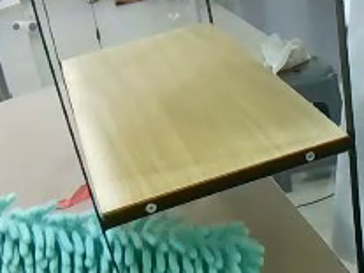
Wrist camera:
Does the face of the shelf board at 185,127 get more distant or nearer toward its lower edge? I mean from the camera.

Nearer.

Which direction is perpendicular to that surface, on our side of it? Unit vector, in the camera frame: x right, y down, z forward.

(-0.20, -0.88, -0.43)

